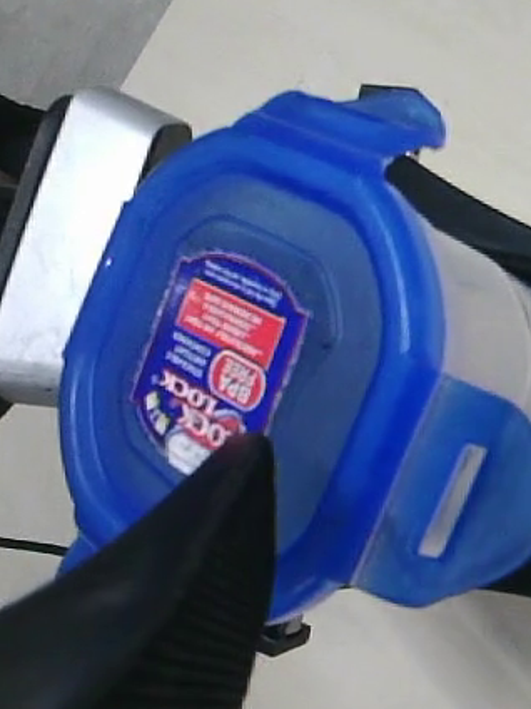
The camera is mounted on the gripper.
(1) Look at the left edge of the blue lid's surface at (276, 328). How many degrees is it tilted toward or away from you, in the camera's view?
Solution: away by 43 degrees
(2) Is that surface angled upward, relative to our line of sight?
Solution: yes
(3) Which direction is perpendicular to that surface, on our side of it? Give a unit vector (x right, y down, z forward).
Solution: [-0.68, -0.17, -0.71]
